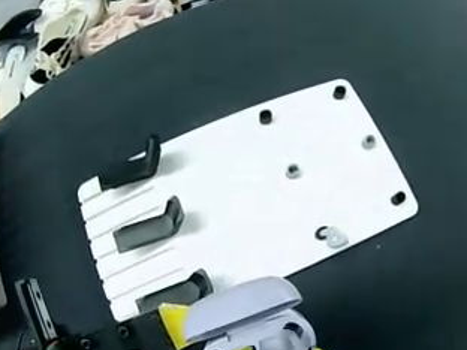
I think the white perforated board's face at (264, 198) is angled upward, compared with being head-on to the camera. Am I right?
Yes.
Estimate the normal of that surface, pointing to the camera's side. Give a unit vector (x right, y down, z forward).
[-0.10, -0.33, -0.94]
